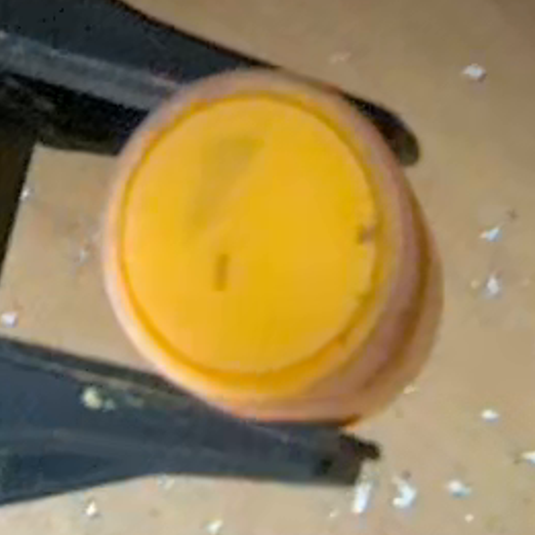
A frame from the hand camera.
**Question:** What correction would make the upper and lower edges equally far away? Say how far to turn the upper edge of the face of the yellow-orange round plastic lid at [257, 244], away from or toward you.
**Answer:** Turn it 3° toward me.

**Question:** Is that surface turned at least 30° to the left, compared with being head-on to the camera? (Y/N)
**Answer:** N

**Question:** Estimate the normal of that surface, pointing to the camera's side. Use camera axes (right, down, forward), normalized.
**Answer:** x=-0.24, y=-0.04, z=-0.97

